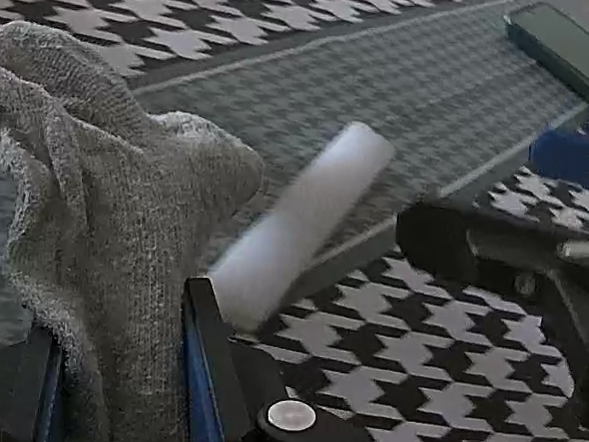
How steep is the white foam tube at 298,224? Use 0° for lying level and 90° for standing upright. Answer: 2°
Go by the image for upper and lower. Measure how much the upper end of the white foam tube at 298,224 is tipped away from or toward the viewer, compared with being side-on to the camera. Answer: 42° away from the viewer
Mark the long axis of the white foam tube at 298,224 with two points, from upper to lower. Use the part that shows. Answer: 375,131 and 218,314
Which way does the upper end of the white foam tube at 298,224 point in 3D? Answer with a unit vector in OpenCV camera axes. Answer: x=0.50, y=-0.57, z=0.65
